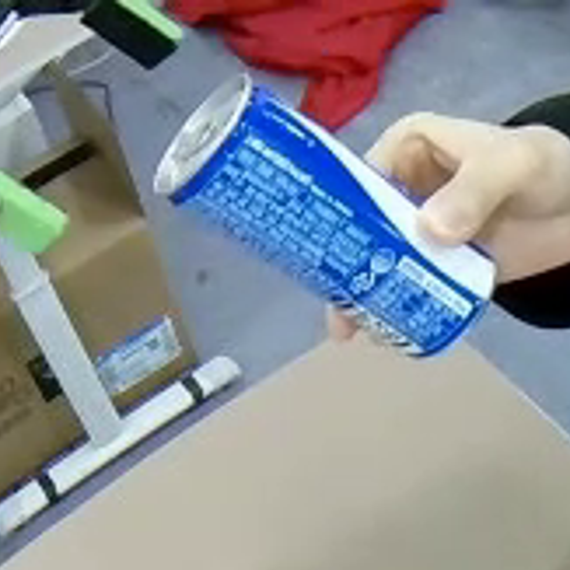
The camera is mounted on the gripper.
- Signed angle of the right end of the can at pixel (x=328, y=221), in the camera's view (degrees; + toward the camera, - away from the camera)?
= -20
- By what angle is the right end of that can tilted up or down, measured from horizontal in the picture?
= down by 38 degrees
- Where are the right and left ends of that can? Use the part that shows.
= (x=466, y=331) and (x=190, y=116)
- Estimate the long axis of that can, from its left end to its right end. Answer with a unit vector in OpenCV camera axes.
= (0.75, 0.56, 0.35)
